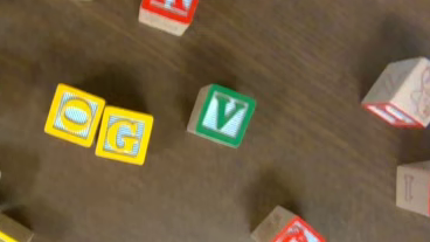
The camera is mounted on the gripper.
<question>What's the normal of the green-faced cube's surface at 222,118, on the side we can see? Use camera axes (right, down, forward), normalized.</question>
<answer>(0.12, 0.09, -0.99)</answer>
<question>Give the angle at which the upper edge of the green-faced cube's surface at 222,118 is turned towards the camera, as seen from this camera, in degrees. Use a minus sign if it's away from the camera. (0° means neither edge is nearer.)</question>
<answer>5</answer>
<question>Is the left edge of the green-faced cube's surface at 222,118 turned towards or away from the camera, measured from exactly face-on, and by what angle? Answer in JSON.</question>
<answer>{"direction": "towards", "degrees": 8}</answer>
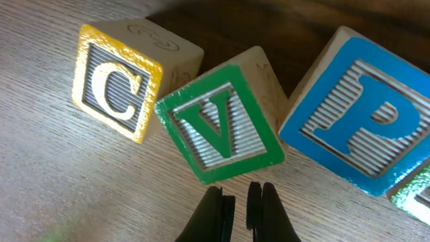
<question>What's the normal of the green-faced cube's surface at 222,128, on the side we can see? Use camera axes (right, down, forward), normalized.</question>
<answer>(-0.32, 0.38, -0.87)</answer>
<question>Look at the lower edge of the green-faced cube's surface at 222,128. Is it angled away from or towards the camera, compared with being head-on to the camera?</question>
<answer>away</answer>
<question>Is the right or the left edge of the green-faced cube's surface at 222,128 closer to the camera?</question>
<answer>the right edge</answer>
